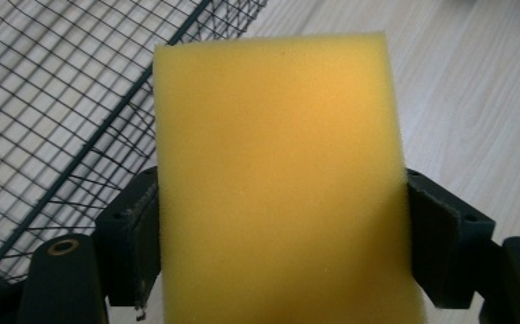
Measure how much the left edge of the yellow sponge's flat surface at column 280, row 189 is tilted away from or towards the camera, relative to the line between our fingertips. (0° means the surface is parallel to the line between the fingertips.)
2° towards
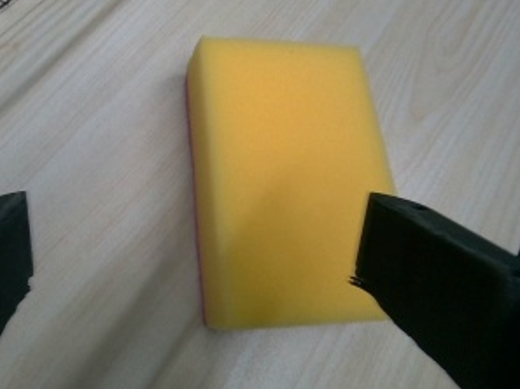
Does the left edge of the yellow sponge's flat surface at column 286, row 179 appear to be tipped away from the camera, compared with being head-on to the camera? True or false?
false
